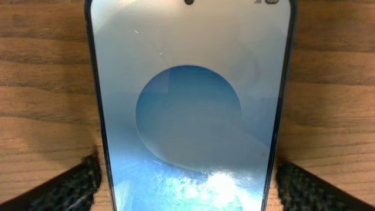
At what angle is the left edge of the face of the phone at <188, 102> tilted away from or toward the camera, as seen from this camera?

0°

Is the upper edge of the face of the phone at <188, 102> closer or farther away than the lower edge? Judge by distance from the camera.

Closer

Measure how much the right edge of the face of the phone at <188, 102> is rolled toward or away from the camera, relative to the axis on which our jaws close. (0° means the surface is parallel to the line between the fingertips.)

1° away from the camera

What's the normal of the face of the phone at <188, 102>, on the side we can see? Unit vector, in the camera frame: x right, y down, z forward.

(0.00, 0.31, -0.95)

